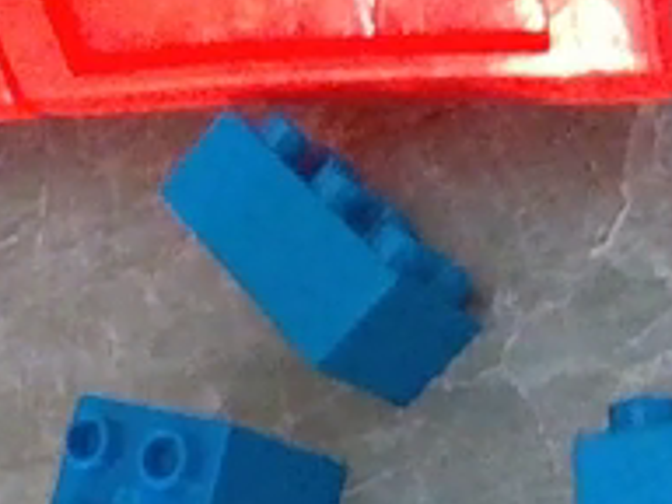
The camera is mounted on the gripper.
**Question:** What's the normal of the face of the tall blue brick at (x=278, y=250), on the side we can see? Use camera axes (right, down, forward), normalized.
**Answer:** x=-0.48, y=-0.28, z=-0.83

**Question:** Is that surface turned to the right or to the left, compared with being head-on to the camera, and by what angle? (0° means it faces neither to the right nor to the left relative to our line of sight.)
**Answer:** Left by 33°.

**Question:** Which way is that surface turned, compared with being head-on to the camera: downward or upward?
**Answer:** Up.

